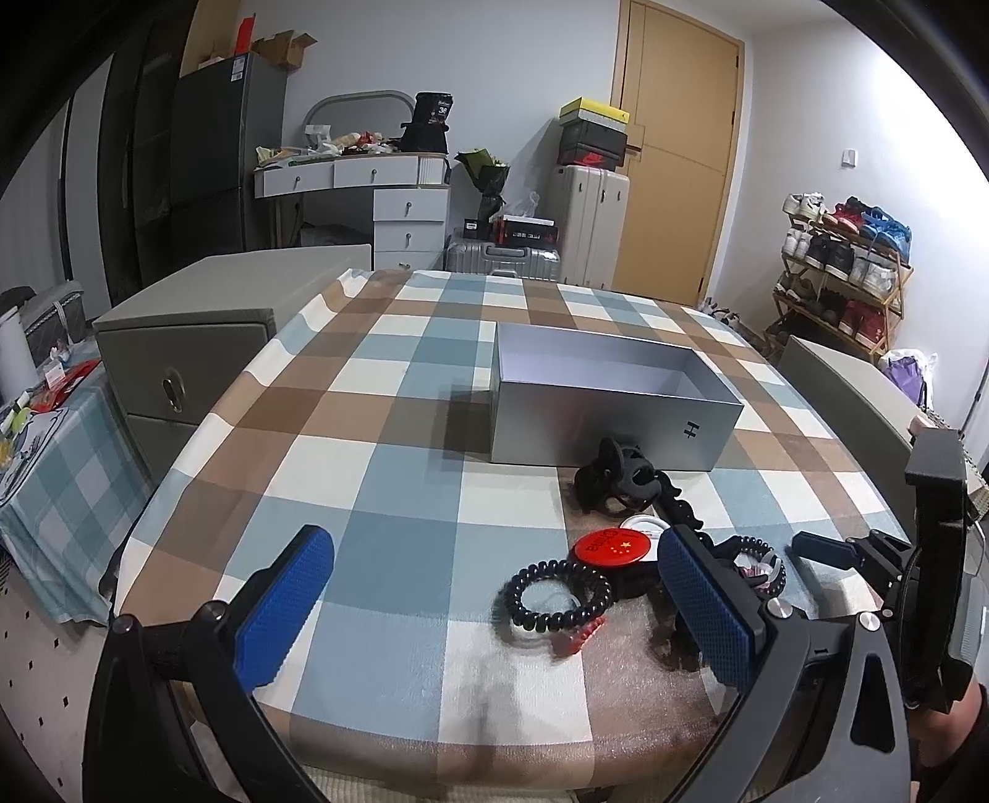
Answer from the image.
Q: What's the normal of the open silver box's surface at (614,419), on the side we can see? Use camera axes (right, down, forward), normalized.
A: x=0.02, y=0.54, z=-0.84
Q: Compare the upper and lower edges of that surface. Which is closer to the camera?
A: Upper
